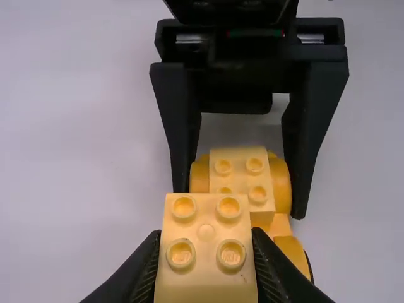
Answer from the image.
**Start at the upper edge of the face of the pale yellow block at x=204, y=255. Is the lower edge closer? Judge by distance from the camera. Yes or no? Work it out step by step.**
Normal (right, down, forward): [-0.08, -0.58, -0.81]
Result: yes

